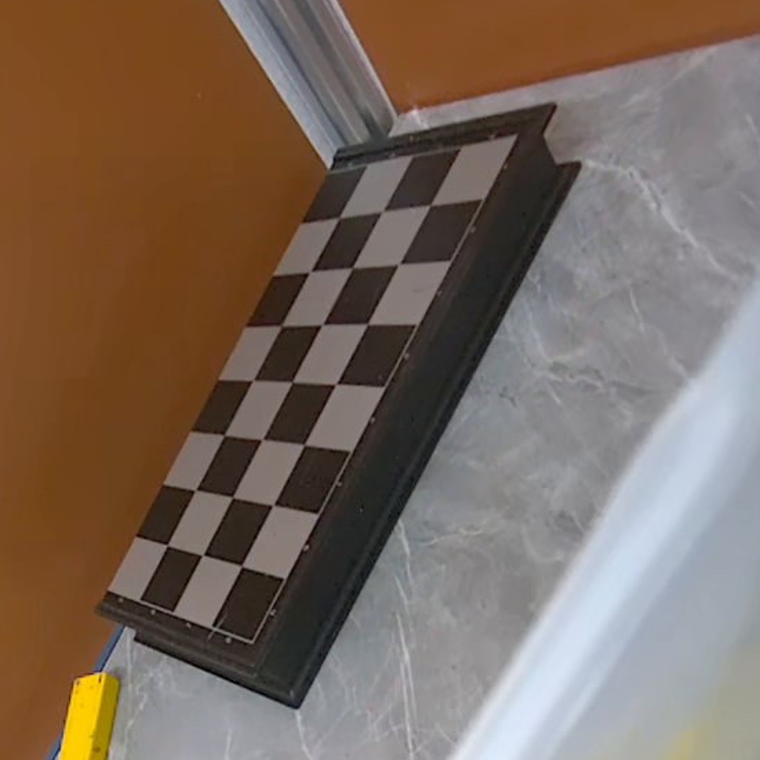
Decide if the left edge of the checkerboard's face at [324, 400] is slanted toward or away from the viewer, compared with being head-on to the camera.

away

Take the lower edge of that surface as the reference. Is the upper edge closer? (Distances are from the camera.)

no

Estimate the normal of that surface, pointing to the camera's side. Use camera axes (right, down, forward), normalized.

[-0.51, -0.62, -0.60]

